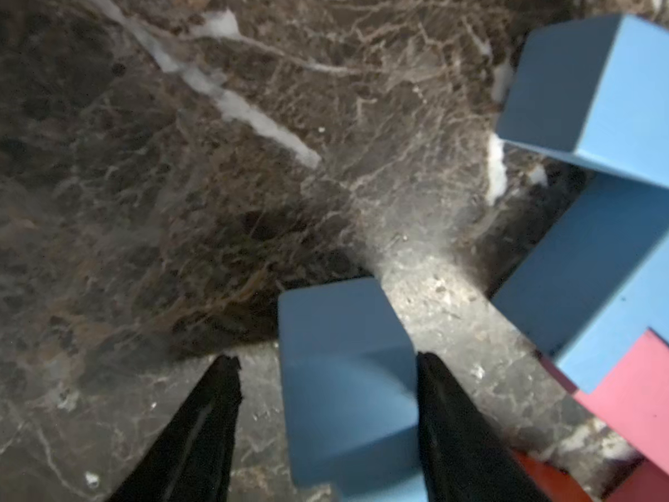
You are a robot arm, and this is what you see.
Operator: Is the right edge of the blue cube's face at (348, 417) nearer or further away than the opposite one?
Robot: Further away.
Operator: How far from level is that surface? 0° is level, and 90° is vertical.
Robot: 17°.
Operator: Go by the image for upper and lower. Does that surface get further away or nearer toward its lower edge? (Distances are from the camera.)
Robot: Further away.
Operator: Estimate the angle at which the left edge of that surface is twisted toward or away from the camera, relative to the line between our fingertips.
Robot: Toward by 9°.
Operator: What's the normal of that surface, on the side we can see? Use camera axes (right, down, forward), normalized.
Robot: (0.19, 0.09, -0.98)
